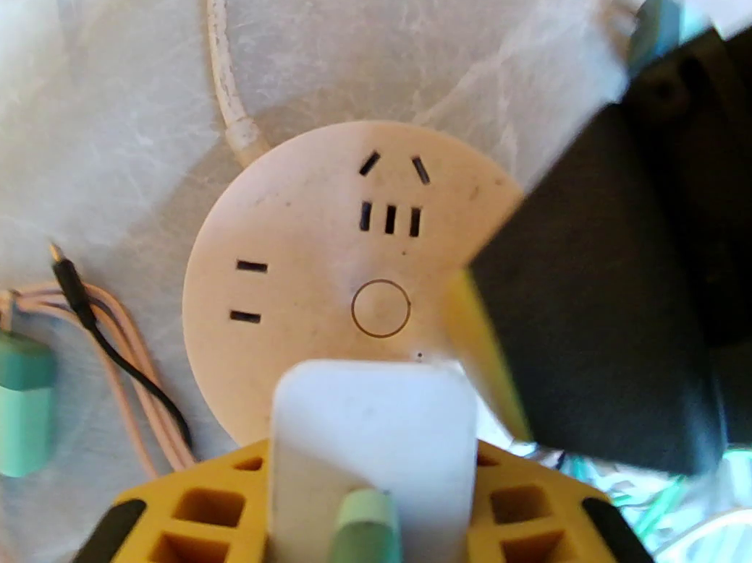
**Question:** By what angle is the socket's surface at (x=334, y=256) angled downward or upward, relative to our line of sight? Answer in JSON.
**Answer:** {"direction": "up", "degrees": 7}

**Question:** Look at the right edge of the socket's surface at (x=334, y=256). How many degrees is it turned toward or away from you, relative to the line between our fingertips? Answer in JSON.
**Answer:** {"direction": "toward", "degrees": 2}

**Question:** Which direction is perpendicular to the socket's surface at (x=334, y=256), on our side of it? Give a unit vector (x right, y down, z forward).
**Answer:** x=0.06, y=-0.07, z=-1.00

